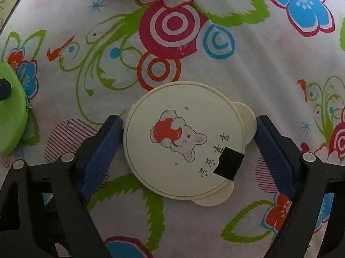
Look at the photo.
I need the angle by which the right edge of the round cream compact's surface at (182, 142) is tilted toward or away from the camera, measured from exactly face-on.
4° toward
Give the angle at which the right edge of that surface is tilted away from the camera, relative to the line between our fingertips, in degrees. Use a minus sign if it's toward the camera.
-2
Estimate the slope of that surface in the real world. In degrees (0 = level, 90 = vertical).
2°
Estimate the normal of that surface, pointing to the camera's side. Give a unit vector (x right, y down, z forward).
x=-0.12, y=-0.01, z=-0.99
